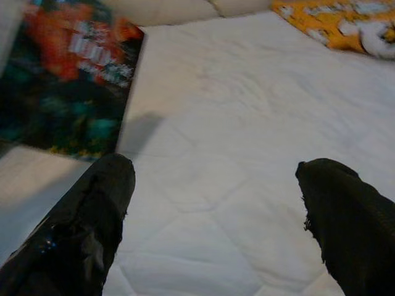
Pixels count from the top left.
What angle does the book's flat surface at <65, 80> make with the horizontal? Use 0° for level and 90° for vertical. 72°
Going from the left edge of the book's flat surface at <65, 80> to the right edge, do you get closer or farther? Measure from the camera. farther
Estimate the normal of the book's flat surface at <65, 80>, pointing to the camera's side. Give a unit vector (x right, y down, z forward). [0.70, 0.08, -0.71]
